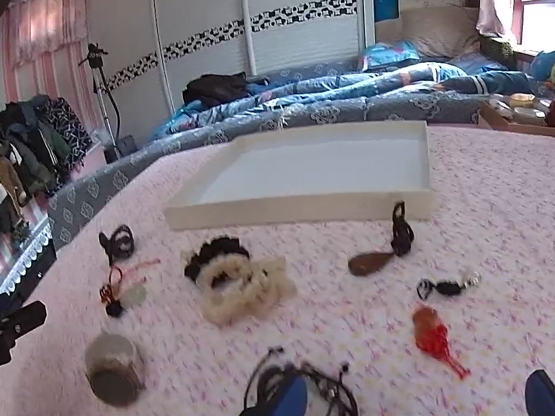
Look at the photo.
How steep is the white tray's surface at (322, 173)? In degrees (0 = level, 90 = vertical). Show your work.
Normal (right, down, forward): x=-0.26, y=-0.84, z=-0.48
Up: x=-0.25, y=-0.85, z=-0.46
Result: 2°
